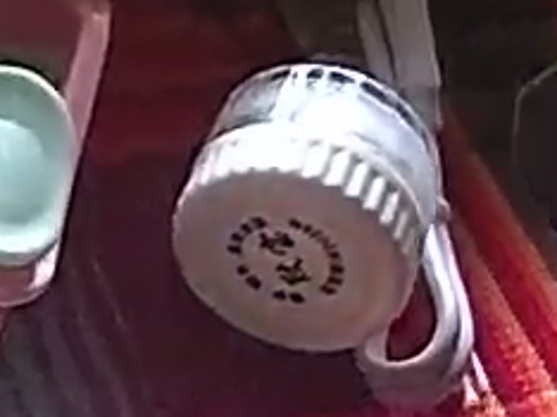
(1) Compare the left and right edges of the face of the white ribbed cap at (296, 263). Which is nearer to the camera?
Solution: right
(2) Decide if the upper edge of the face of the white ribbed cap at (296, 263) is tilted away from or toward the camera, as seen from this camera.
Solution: toward
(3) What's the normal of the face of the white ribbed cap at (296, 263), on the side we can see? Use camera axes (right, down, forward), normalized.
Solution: [-0.25, 0.62, -0.75]
